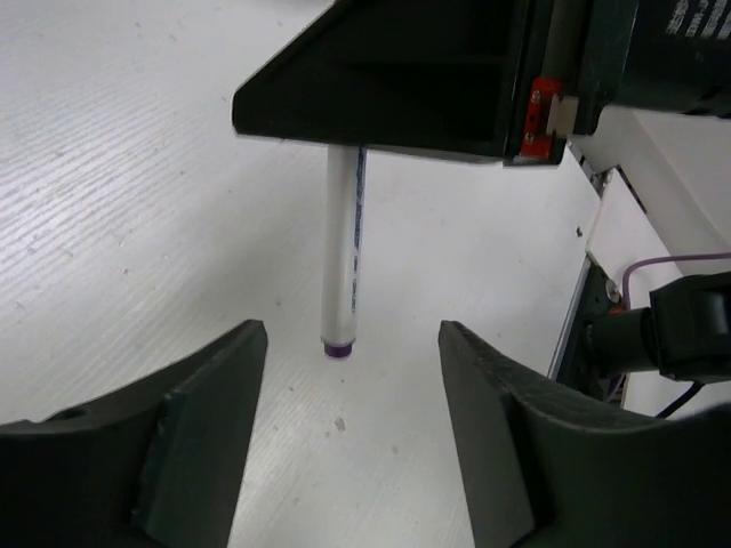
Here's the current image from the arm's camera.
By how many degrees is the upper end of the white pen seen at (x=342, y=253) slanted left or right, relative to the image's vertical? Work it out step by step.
Ends: upper (x=348, y=146); lower (x=337, y=358)
Result: Right by 3 degrees
